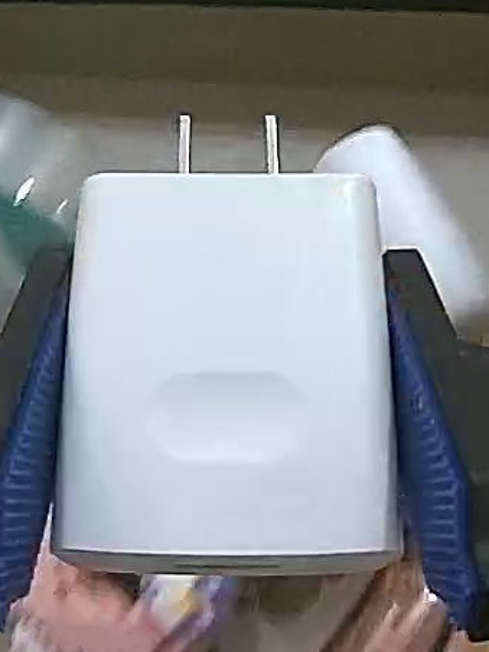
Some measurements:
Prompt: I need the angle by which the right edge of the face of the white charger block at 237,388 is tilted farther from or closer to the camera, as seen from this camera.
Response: Farther by 2°

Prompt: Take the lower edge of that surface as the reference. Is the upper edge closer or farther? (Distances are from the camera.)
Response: Farther

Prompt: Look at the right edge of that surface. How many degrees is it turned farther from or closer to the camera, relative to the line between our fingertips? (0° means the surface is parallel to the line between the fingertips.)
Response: Farther by 1°

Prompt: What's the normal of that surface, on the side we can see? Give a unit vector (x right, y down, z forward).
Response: [0.04, -0.27, -0.96]

